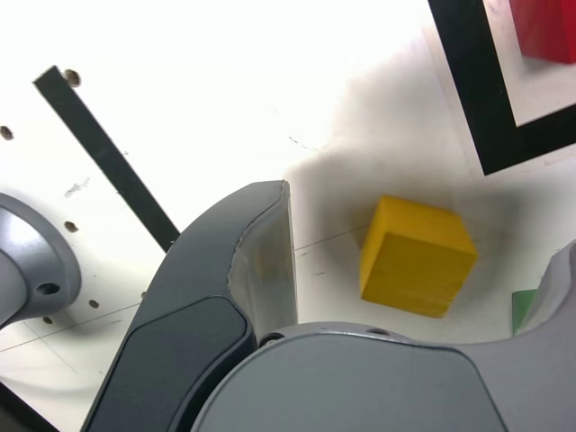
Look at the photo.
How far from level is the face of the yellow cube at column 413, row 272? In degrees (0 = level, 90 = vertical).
1 deg
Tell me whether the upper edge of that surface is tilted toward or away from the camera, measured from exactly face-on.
toward
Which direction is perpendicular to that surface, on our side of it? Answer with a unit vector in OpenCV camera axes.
[-0.18, 0.46, -0.87]
